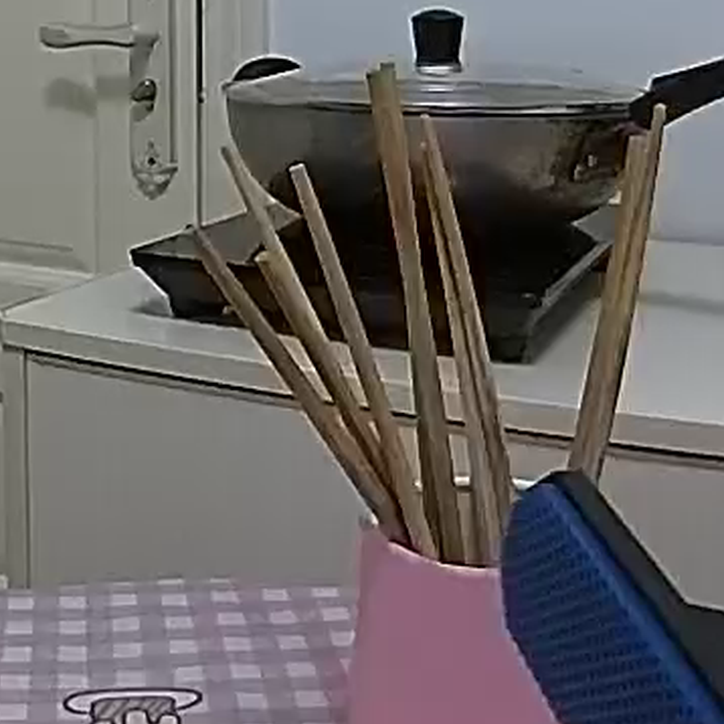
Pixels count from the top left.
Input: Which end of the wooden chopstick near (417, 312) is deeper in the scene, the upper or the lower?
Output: The lower end.
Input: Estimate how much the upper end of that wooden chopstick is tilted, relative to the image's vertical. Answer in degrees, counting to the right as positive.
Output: -8
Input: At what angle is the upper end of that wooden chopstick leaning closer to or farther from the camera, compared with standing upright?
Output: Closer to the camera by 3 deg.
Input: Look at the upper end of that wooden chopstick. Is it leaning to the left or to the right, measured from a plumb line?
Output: To the left.
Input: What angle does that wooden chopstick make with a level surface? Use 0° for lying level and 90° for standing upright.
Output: 80 deg.
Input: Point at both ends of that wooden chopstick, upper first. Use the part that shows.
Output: (379, 63) and (445, 562)
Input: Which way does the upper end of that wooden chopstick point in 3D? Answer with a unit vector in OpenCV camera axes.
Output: (-0.14, -0.94, -0.32)
